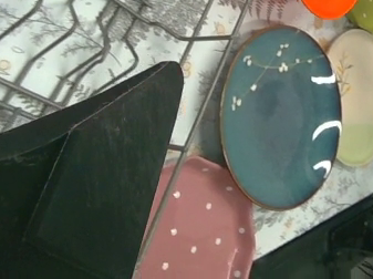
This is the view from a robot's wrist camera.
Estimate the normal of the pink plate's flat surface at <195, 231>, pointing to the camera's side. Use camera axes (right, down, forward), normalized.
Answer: x=0.60, y=0.10, z=-0.79
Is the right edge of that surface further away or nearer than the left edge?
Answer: further away
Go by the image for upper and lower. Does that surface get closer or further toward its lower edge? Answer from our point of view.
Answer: further
